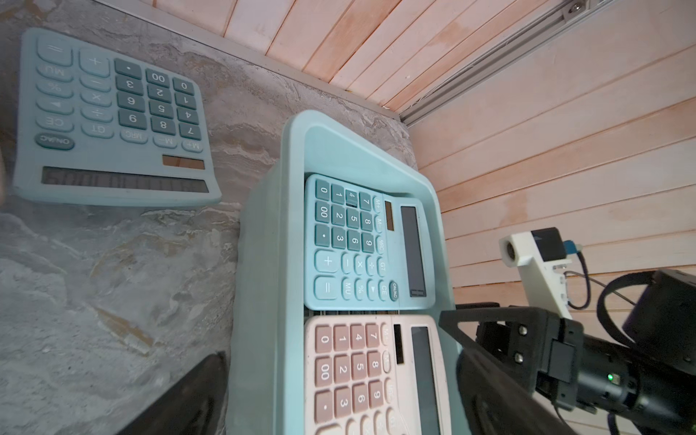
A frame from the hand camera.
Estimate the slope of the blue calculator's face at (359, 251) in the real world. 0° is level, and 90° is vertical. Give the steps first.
Normal (right, down, forward): x=0.59, y=-0.31, z=-0.74
Up: x=0.70, y=-0.26, z=-0.67
Result: 8 degrees.
